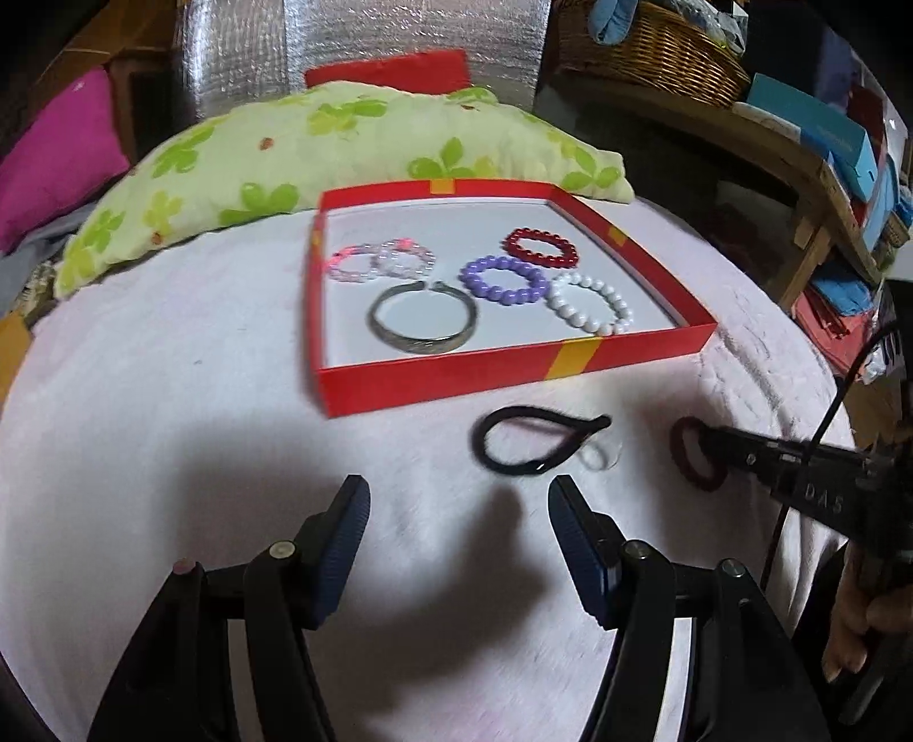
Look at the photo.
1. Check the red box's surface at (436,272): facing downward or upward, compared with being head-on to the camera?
Up.
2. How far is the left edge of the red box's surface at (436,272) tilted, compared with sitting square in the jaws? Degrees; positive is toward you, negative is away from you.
4
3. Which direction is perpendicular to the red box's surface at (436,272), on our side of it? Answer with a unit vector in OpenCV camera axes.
x=0.08, y=-0.68, z=-0.73
